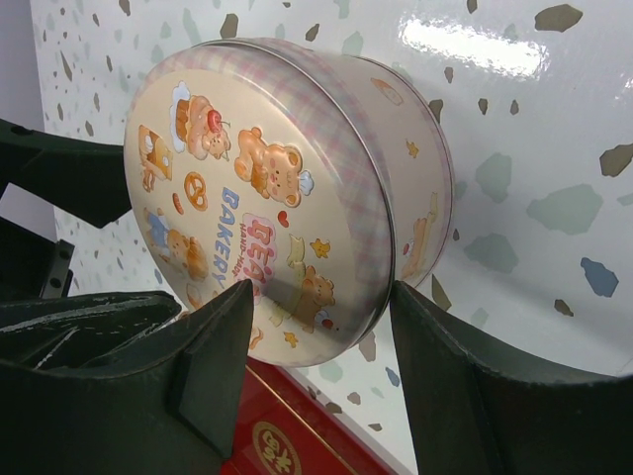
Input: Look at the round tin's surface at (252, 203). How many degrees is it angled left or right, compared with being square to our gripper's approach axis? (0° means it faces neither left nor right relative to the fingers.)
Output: left by 35 degrees
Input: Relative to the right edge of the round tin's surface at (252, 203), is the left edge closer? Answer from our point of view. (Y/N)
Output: N
